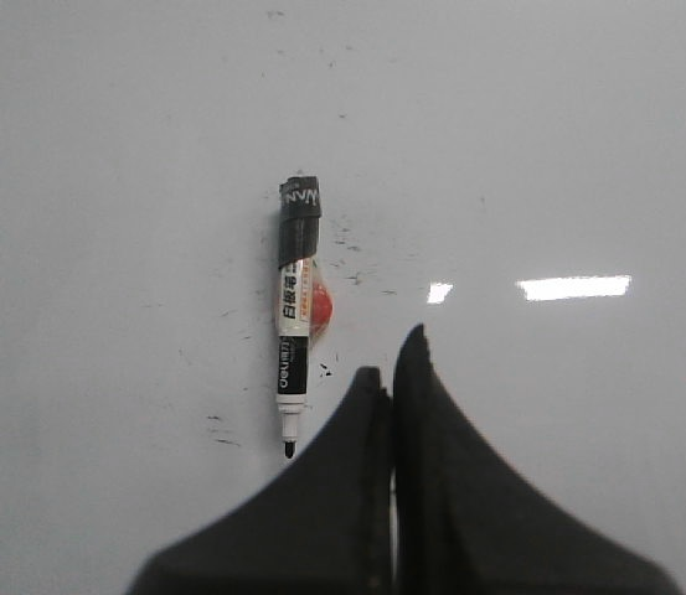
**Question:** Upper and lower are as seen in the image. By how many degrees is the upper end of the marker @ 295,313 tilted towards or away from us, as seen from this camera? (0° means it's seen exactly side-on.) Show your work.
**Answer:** Ends: upper 301,175; lower 288,456
Axis, lower to upper (right, down, forward): (0.04, -1.00, 0.04)
Result: 1 degree away from us.

